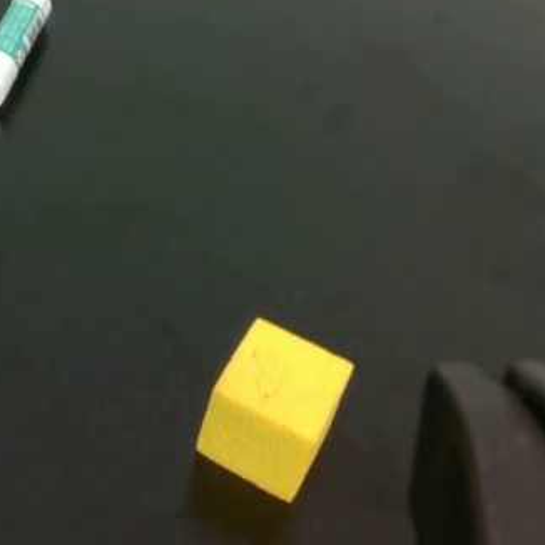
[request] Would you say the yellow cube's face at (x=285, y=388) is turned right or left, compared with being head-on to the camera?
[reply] Right
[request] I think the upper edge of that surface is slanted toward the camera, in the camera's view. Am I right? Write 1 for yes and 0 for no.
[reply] 0
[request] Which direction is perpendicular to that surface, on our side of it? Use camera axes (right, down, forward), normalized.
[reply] x=0.24, y=-0.67, z=-0.70
